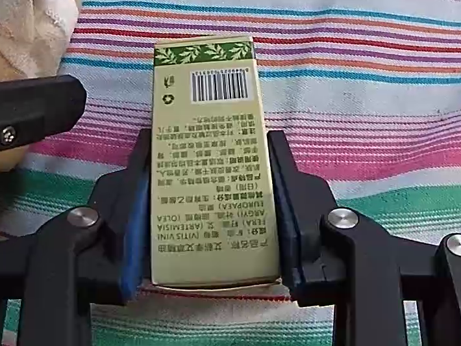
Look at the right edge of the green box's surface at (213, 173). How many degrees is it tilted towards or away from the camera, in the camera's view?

Towards by 4°.

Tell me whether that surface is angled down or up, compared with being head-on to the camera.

Up.

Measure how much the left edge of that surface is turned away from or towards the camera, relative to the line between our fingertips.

Away by 5°.

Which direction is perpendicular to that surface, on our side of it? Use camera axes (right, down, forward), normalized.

x=-0.04, y=-0.32, z=-0.95

